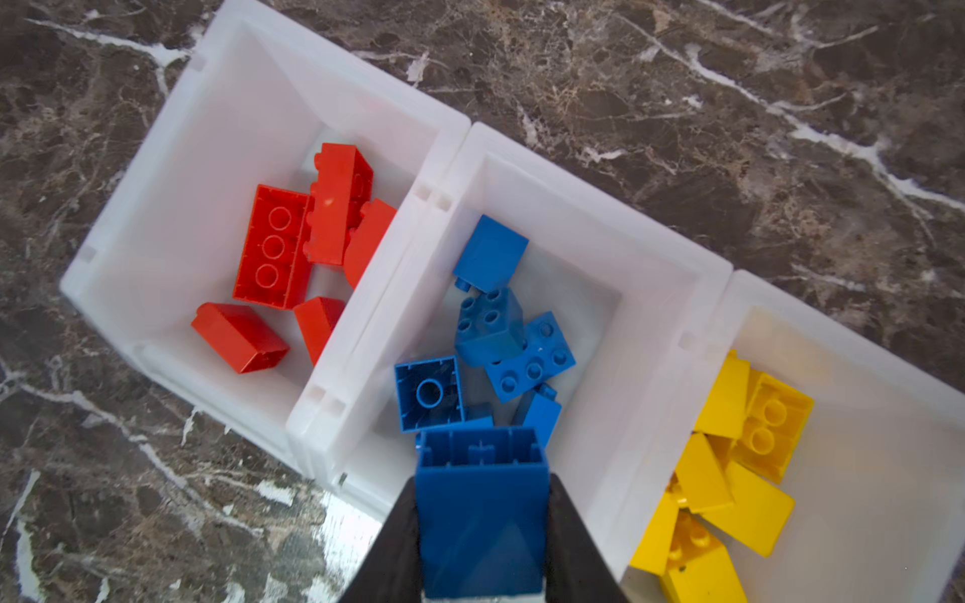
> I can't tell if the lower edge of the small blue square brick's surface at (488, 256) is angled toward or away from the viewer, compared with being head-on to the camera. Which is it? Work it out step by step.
Normal (right, down, forward): (0.00, -0.08, -1.00)
Result: toward
